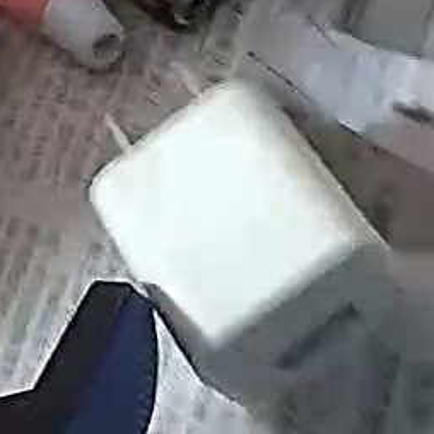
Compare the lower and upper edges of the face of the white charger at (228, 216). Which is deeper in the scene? Upper
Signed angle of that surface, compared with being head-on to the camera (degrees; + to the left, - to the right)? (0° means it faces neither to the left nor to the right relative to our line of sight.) 21
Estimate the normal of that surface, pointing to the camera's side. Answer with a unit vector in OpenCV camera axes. (-0.35, -0.35, -0.87)
